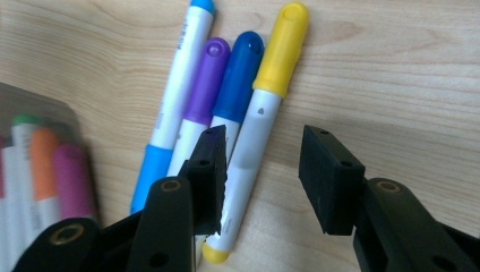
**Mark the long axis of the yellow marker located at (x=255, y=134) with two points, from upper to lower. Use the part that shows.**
(x=295, y=1) and (x=216, y=263)

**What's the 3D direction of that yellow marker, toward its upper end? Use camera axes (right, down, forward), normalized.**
(0.29, -0.96, -0.03)

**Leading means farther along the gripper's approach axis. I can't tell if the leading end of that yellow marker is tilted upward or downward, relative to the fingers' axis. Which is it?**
up

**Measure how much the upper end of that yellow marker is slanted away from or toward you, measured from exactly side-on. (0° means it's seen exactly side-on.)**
0 degrees

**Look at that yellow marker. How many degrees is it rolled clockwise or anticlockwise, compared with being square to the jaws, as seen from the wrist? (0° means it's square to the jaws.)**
clockwise by 17 degrees

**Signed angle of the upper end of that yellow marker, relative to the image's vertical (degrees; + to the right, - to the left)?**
17

